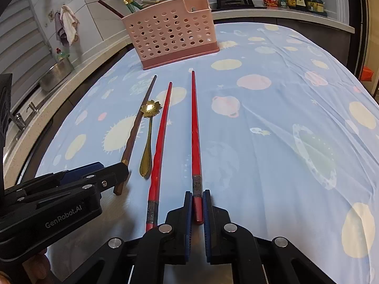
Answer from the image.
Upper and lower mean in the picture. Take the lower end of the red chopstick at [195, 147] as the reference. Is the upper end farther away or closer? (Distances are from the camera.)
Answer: farther away
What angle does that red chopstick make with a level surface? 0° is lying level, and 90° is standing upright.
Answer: 1 degree
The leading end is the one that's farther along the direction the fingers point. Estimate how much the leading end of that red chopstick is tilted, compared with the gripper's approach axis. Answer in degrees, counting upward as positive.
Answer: 38
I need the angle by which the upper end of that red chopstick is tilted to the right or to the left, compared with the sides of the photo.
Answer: left by 2 degrees
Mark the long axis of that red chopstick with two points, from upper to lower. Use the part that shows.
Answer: [193, 70] and [198, 224]
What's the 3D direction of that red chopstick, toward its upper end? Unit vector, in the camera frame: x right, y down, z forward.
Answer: [0.00, -0.74, 0.67]
